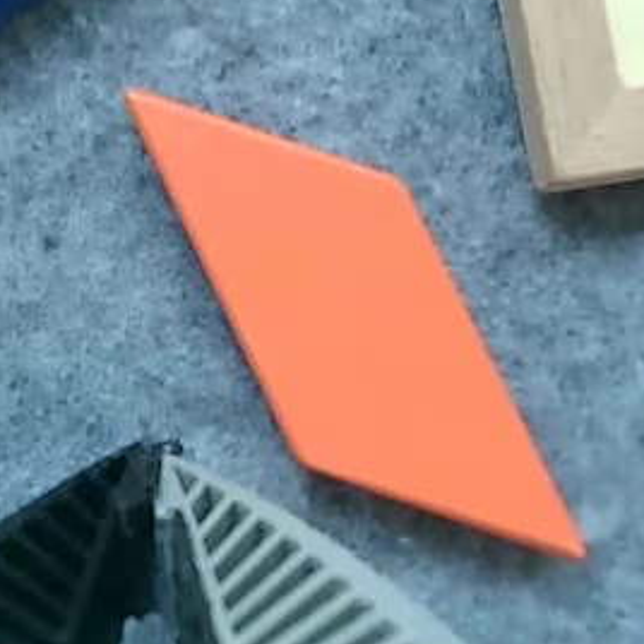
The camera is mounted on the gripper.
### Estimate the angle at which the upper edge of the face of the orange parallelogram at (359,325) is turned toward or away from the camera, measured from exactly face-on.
2° away.

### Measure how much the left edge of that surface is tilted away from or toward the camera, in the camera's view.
6° toward.

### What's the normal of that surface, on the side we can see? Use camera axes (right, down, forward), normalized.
x=0.06, y=-0.04, z=-1.00

